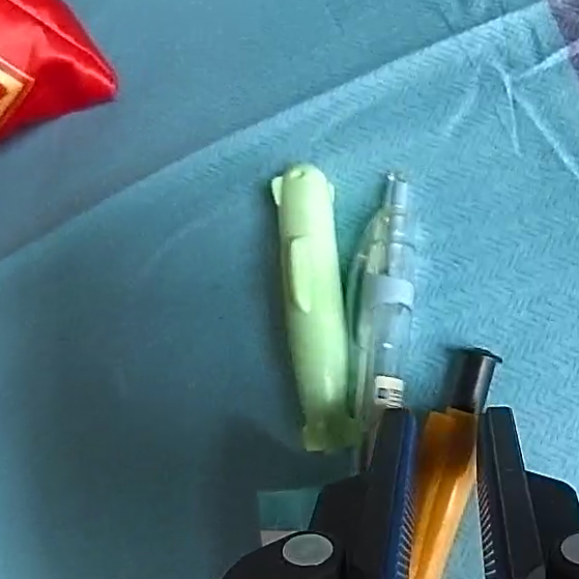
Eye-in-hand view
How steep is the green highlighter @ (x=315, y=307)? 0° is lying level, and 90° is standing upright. 4 degrees
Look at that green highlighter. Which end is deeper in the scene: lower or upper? Upper
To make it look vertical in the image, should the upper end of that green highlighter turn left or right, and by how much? Turn it 7 degrees right
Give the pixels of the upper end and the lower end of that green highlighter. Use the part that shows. (x=299, y=164) and (x=335, y=450)
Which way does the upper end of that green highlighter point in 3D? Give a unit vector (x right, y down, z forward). x=-0.11, y=-0.98, z=0.17
